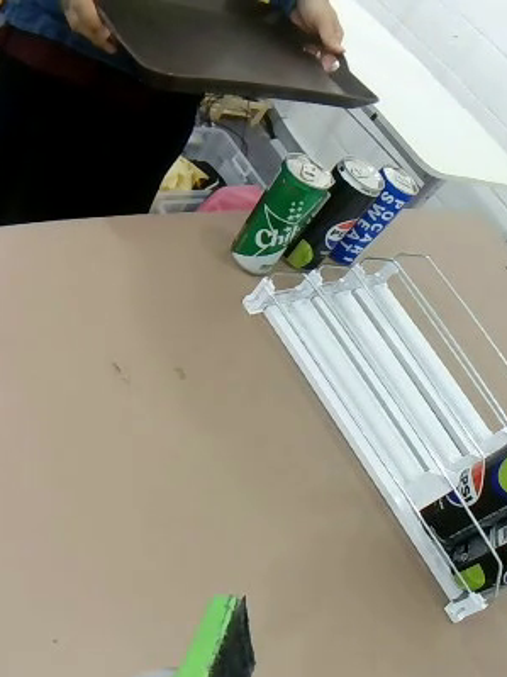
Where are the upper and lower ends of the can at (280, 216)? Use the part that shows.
(316, 163) and (244, 269)
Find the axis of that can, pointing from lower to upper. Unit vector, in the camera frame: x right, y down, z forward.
x=0.44, y=-0.59, z=-0.68
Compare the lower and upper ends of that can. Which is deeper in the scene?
the lower end
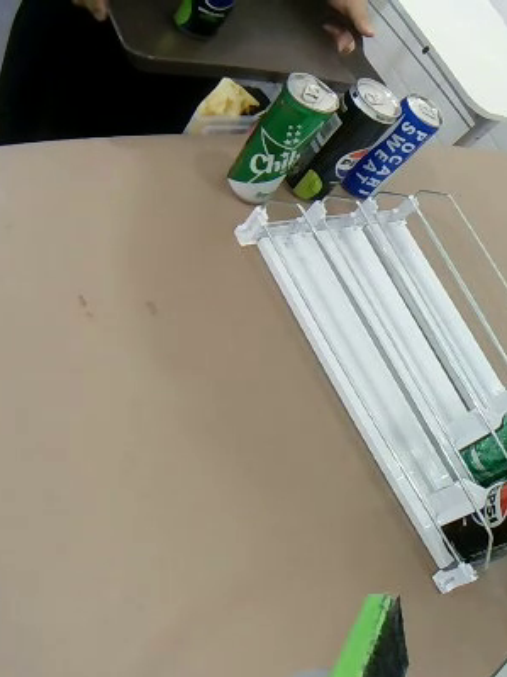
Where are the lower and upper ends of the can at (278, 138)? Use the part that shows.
(241, 198) and (318, 80)
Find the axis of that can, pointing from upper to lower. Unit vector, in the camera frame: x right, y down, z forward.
x=-0.38, y=0.51, z=0.77
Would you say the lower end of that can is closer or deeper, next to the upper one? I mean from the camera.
deeper
